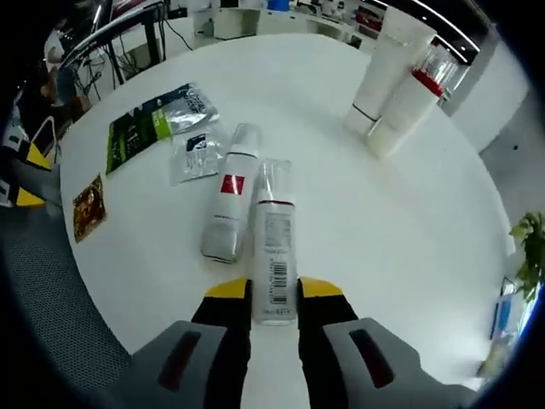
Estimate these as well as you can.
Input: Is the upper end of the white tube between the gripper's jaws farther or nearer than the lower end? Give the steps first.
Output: Ends: upper (276, 159); lower (272, 325)
Axis, lower to upper (right, down, forward): x=0.03, y=-0.89, z=0.46
Result: Farther
